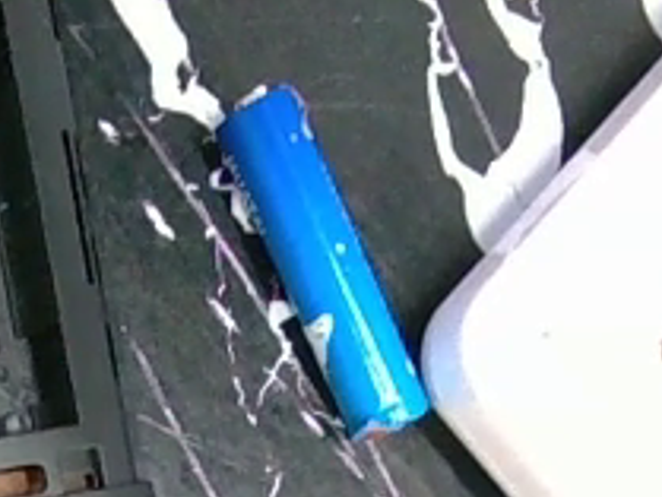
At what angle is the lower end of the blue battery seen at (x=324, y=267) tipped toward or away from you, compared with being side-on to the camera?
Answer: toward me by 3 degrees
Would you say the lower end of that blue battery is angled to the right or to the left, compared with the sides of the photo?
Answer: to the right
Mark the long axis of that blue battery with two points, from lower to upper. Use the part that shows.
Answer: (x=399, y=427) and (x=244, y=98)
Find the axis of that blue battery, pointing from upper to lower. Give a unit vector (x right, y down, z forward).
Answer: [0.46, 0.89, -0.06]
